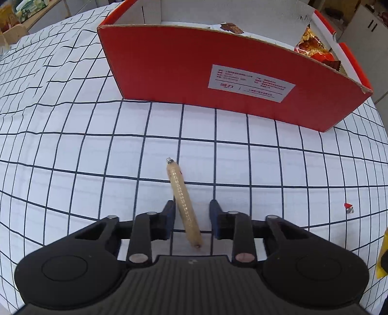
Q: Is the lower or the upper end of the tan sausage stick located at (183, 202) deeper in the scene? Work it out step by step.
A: Ends: lower (199, 247); upper (169, 157)
Axis, upper to lower (right, down, forward): (0.32, 0.88, -0.35)
Result: The upper end.
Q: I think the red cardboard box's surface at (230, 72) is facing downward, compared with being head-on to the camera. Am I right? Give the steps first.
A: Normal (right, down, forward): (-0.12, 0.95, -0.28)
Result: Yes.
